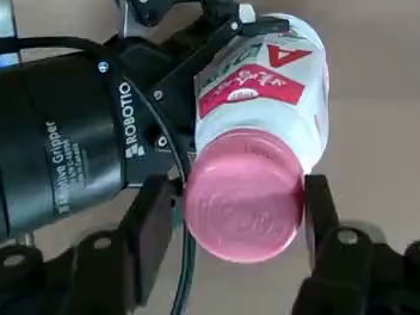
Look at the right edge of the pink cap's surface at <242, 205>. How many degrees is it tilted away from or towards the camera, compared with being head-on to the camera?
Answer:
8 deg towards.
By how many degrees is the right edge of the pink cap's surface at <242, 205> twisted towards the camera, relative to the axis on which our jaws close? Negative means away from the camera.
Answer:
4
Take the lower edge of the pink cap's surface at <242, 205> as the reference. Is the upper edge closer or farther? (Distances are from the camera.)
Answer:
Closer.
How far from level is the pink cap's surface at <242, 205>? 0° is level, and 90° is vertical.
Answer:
6 deg.
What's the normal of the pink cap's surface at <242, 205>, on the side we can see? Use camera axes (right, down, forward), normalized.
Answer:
[-0.19, 0.35, -0.92]
